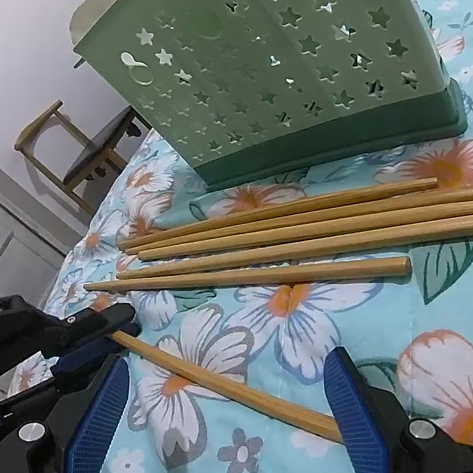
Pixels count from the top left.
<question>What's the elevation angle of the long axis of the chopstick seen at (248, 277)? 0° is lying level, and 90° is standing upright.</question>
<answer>0 degrees</answer>
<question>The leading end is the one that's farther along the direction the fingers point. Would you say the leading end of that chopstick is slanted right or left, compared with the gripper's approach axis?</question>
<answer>left</answer>
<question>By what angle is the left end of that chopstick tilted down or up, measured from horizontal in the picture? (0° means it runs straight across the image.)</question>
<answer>down by 4 degrees</answer>
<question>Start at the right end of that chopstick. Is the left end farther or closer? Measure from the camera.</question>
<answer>farther</answer>
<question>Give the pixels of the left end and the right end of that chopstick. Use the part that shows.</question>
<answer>(85, 287) and (410, 265)</answer>
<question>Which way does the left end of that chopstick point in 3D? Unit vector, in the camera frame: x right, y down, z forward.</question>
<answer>[-0.76, 0.12, 0.64]</answer>
